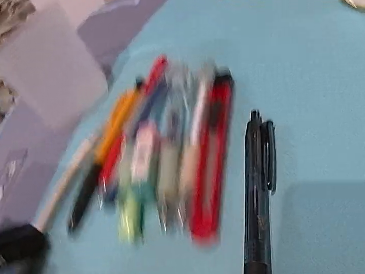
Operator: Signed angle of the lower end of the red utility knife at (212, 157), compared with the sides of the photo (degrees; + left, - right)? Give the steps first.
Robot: Ends: lower (203, 242); upper (223, 73)
Result: 7
